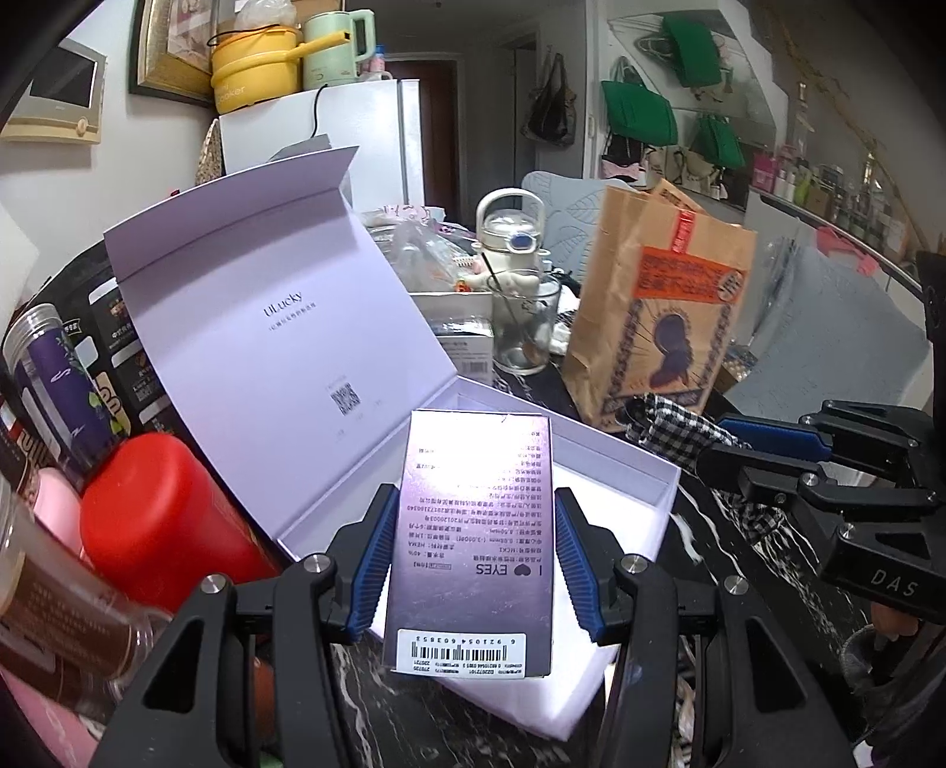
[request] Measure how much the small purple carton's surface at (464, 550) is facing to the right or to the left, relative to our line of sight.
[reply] 0°
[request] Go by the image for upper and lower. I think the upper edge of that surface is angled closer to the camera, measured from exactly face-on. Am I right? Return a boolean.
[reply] false
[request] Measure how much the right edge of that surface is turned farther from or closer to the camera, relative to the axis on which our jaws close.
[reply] 0°
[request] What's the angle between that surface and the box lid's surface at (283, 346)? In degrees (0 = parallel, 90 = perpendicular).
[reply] 42°
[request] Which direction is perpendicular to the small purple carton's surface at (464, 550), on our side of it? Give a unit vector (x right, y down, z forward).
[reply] x=0.02, y=-0.57, z=-0.82
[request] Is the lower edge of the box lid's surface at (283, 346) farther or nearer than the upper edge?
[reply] nearer
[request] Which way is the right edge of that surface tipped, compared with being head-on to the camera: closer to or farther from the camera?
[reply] farther
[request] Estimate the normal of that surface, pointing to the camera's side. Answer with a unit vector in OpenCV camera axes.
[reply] x=0.64, y=-0.22, z=-0.73
